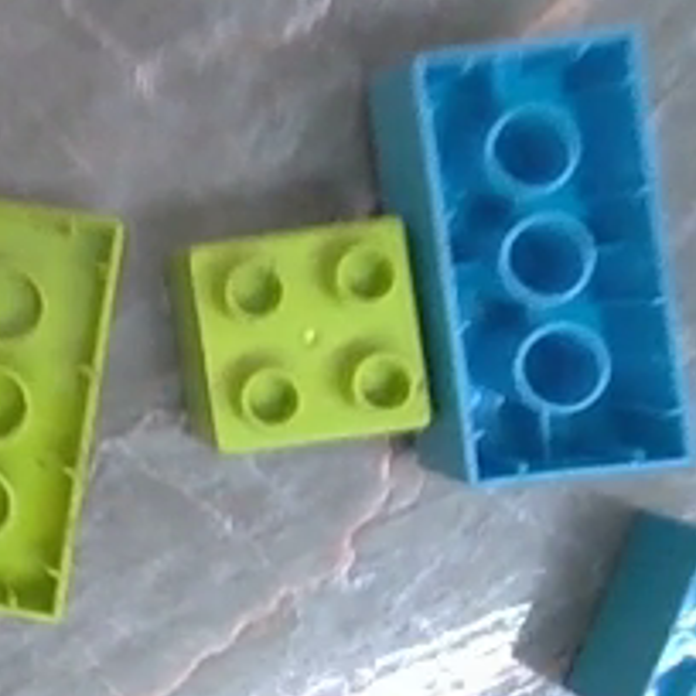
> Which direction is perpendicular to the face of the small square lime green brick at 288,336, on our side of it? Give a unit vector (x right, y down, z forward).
x=0.28, y=0.03, z=-0.96
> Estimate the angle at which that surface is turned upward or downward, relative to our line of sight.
down by 2 deg
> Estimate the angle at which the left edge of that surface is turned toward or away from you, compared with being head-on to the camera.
toward by 14 deg
